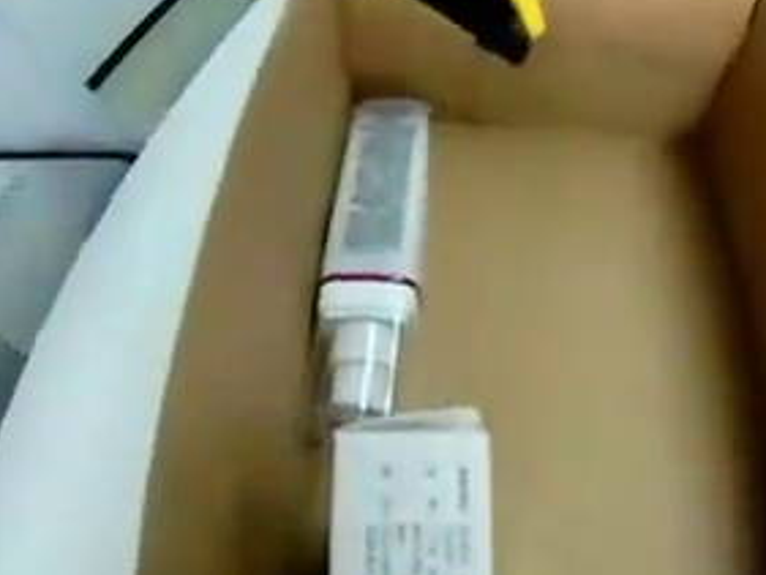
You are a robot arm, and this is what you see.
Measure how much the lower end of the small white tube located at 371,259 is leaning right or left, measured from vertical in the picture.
left by 7°
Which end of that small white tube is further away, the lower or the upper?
upper
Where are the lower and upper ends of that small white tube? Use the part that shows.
353,422 and 392,97
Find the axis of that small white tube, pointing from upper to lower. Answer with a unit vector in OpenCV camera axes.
[-0.09, 0.86, -0.50]
